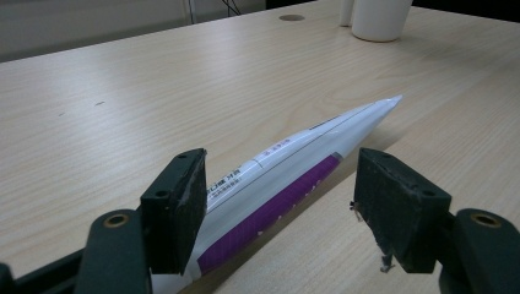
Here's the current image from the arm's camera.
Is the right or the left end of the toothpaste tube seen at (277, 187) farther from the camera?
right

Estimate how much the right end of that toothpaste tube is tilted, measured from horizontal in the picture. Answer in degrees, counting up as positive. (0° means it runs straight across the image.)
40

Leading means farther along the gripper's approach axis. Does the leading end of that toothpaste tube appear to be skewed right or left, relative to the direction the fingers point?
right

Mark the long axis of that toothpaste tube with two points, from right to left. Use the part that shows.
(394, 88) and (153, 290)

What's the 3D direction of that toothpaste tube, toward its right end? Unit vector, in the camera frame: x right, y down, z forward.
[0.72, -0.51, 0.47]

